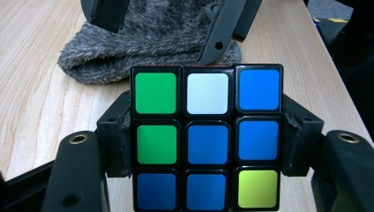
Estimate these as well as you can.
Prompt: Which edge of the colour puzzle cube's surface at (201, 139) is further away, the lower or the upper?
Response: lower

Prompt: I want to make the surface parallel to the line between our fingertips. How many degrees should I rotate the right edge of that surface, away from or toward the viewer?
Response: 0 deg

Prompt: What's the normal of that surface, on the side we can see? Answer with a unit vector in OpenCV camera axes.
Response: x=0.00, y=0.09, z=-1.00

